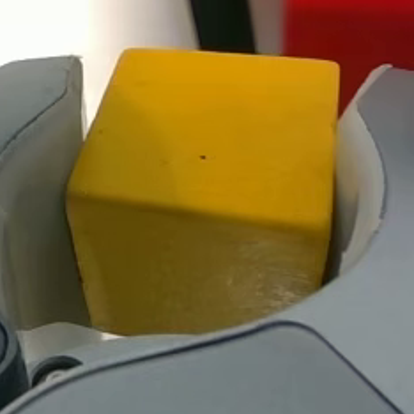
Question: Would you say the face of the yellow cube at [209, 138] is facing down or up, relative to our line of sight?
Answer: Up

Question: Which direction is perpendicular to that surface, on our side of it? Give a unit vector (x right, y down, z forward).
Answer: [-0.01, -0.59, -0.81]

